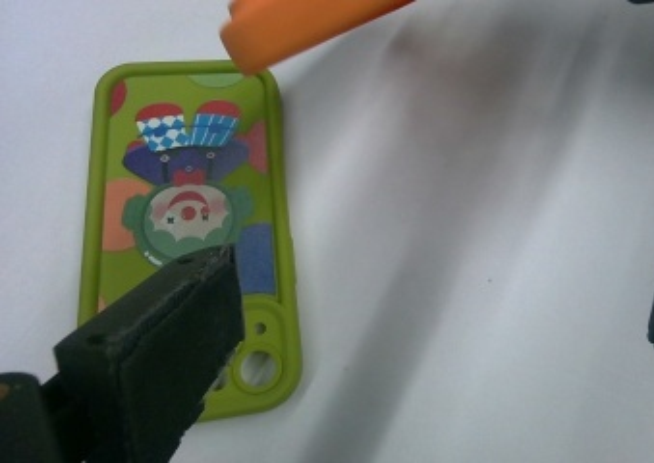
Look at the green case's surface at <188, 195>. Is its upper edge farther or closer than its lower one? Farther.
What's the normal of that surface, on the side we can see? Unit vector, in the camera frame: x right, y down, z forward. (-0.04, -0.32, -0.95)
